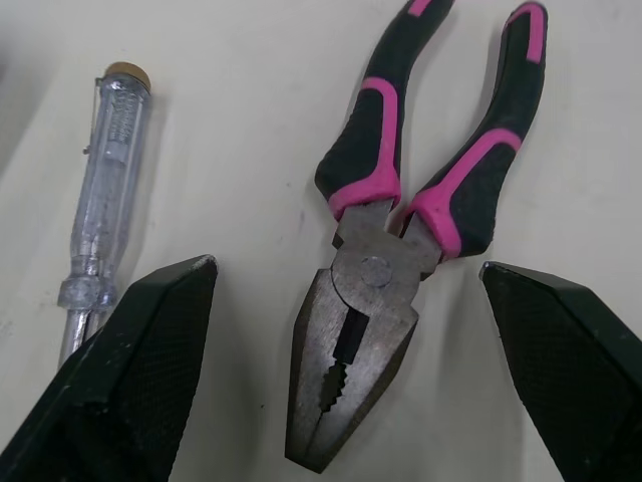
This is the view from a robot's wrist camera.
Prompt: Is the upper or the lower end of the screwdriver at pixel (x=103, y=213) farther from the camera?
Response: the upper end

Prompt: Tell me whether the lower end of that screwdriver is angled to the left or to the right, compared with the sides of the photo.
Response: to the left

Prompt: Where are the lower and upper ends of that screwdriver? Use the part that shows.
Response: (x=74, y=365) and (x=132, y=64)

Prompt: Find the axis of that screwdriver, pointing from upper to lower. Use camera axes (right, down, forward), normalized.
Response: [-0.02, 0.96, -0.29]

